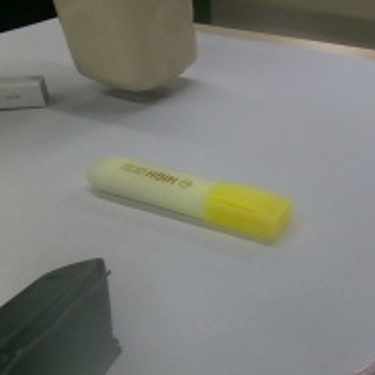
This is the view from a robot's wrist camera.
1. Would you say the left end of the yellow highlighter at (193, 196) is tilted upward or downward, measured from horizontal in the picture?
upward
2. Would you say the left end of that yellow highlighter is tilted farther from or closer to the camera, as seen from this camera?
farther from the camera
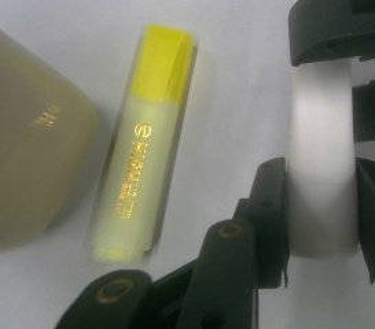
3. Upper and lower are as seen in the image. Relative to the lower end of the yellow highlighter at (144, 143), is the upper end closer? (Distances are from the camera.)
no
